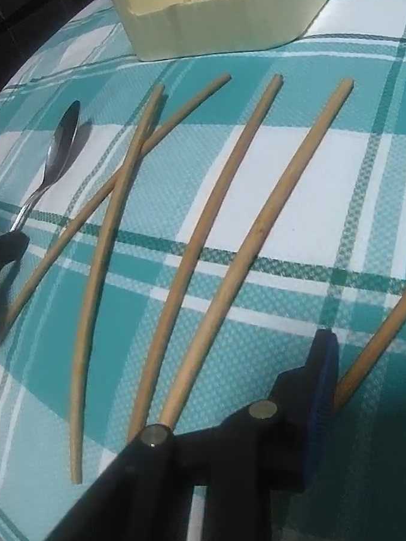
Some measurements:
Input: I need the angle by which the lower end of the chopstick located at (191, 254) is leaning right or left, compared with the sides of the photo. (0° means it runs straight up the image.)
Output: Left by 22°
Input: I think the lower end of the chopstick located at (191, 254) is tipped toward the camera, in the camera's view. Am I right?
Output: Yes
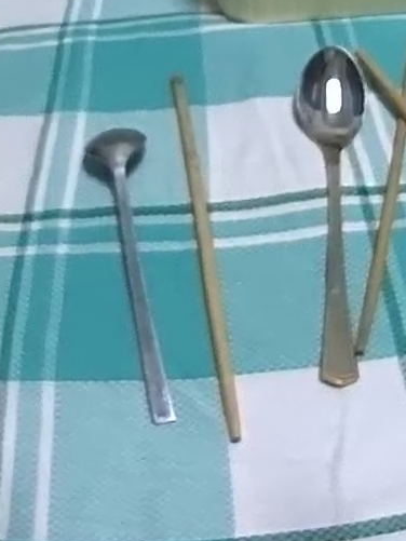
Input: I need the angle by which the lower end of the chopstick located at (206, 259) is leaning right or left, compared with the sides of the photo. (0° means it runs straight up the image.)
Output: Right by 9°
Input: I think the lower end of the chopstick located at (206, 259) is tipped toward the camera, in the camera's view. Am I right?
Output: Yes
